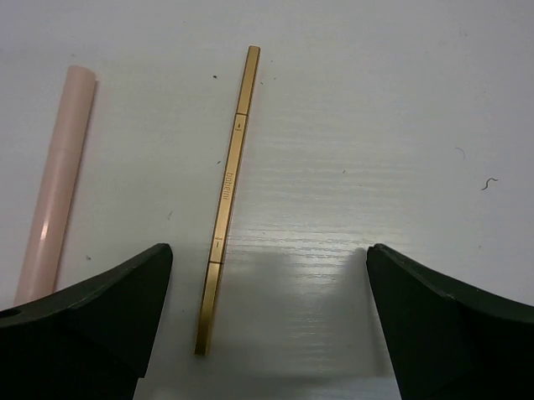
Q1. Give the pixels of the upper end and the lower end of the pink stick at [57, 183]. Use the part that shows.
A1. [82, 67] and [32, 304]

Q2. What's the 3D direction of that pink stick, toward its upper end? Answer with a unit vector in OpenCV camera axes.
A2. [0.07, -0.97, 0.22]

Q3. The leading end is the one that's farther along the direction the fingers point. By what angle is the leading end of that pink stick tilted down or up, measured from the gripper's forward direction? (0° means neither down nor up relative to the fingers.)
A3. 29° up

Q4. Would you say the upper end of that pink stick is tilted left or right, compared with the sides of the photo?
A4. Right

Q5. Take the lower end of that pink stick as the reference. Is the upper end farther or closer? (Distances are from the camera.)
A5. Farther

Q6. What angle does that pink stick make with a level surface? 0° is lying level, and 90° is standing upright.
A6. 1°

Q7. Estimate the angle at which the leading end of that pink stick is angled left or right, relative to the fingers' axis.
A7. 5° right

